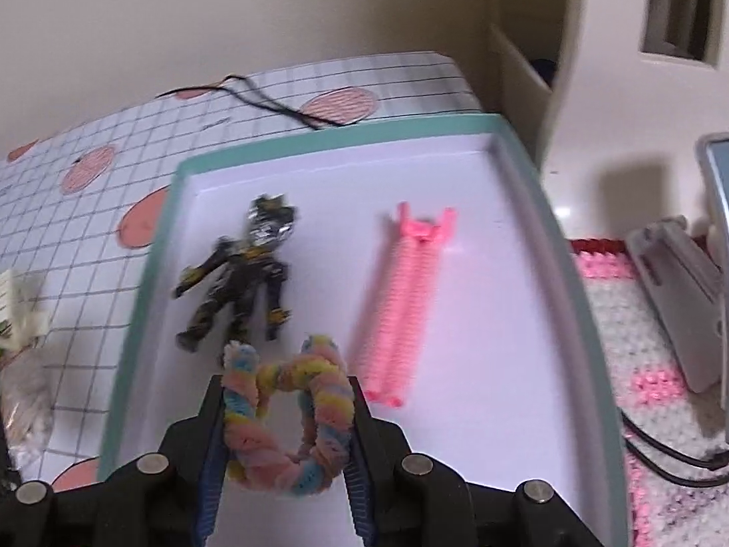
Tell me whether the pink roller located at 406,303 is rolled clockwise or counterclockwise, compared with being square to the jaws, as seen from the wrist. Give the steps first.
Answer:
Ends: upper 431,203; lower 376,402
Axis, lower to upper (right, down, forward): [0.28, -0.81, 0.52]
Fingers: [-0.20, -0.24, 0.95]
Result: CW
